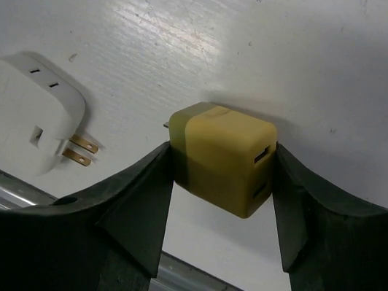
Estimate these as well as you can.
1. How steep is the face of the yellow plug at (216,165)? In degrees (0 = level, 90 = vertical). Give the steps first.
Normal (right, down, forward): (-0.63, 0.39, -0.67)
Up: (-0.31, 0.46, -0.83)
Result: 21 deg
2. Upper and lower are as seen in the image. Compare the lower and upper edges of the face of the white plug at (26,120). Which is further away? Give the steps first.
Normal (right, down, forward): (-0.31, 0.47, -0.83)
Result: The lower edge
